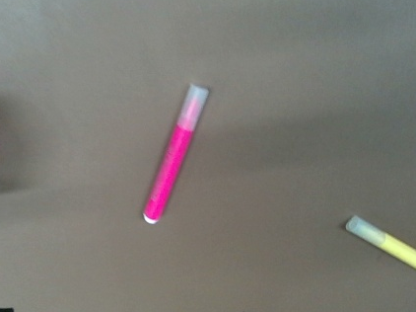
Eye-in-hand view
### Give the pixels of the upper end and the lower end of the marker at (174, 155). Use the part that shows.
(200, 86) and (149, 223)

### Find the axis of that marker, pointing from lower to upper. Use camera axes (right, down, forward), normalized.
(0.36, -0.89, -0.29)

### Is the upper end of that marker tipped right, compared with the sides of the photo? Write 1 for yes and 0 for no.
1

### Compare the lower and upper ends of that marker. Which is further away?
Lower.

